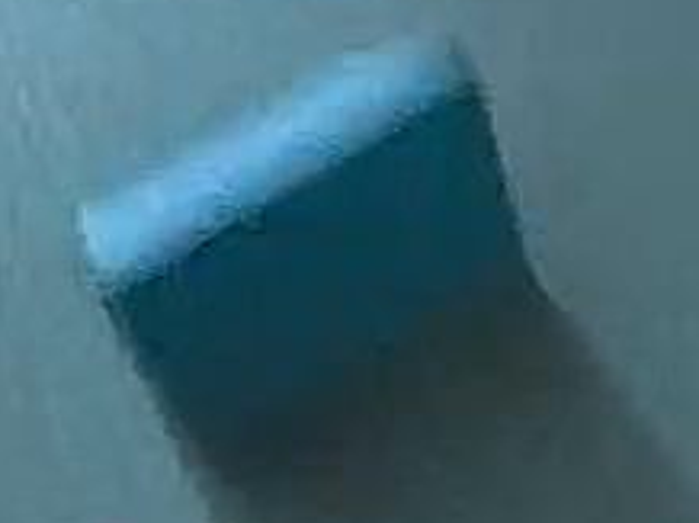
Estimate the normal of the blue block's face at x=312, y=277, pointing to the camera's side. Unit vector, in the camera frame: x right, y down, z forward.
x=0.41, y=0.71, z=-0.57
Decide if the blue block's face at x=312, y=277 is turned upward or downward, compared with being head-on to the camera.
down
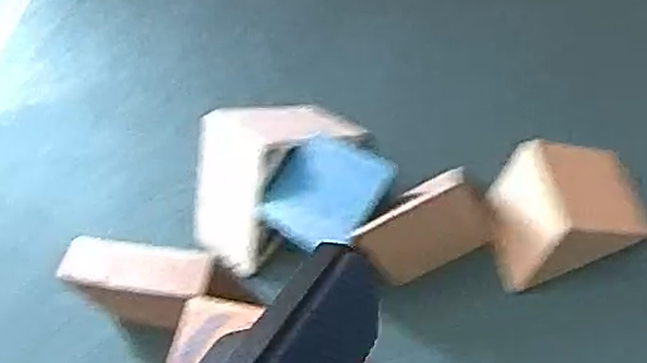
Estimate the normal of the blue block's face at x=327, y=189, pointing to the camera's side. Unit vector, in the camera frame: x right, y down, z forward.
x=-0.55, y=-0.52, z=-0.65
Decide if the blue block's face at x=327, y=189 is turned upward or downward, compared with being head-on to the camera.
up
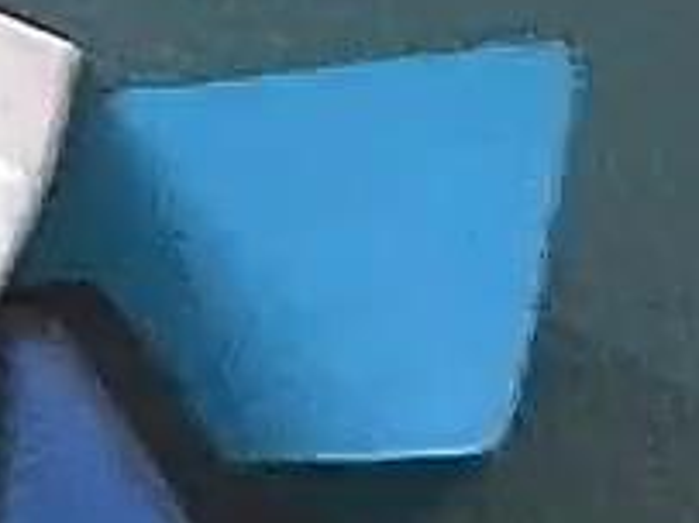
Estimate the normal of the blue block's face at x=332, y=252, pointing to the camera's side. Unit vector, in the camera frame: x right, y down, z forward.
x=0.06, y=-0.40, z=-0.91
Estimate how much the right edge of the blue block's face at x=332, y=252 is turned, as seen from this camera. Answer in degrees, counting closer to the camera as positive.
-3
